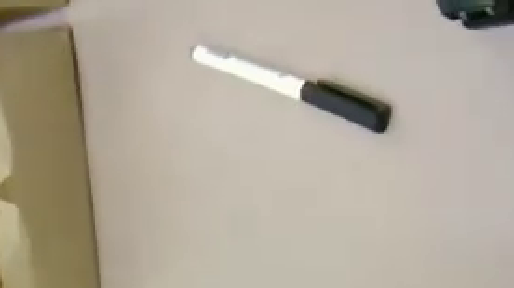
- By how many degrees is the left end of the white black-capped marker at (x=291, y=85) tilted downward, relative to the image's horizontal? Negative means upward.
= -19
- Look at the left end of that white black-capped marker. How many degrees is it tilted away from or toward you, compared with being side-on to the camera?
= Away from me by 44 degrees
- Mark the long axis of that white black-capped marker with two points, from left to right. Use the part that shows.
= (x=191, y=54) and (x=389, y=121)
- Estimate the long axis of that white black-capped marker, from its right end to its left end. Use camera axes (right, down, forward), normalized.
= [-0.66, -0.28, 0.70]
